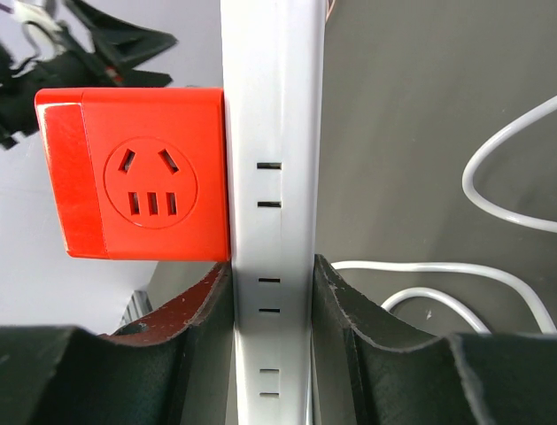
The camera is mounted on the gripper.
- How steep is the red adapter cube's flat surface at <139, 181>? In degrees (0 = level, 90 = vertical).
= 63 degrees
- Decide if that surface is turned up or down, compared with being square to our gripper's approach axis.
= up
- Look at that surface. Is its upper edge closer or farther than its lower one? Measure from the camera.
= closer
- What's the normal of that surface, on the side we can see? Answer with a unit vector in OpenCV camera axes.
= (-0.02, 0.34, -0.94)
